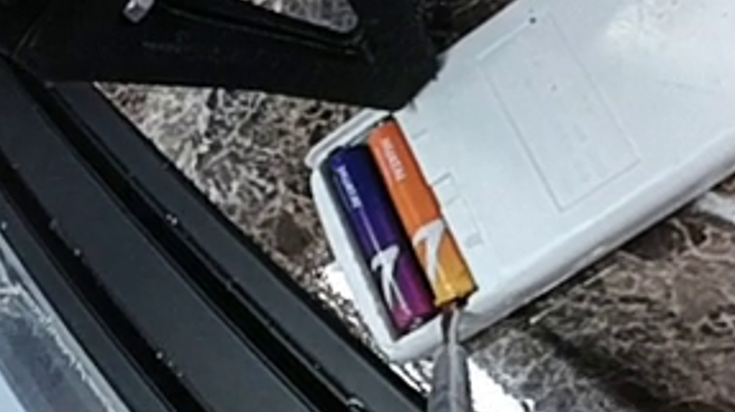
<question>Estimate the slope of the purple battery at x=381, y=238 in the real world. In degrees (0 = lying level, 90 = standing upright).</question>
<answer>1°</answer>
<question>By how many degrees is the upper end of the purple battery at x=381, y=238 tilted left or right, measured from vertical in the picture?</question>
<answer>left by 25°</answer>
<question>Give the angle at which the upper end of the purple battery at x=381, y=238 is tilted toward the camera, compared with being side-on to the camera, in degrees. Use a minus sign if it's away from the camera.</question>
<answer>-21</answer>
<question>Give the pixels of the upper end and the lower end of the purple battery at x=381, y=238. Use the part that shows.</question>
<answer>x=341, y=150 and x=422, y=325</answer>
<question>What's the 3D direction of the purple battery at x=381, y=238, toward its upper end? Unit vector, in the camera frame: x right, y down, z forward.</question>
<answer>x=-0.38, y=-0.83, z=0.40</answer>
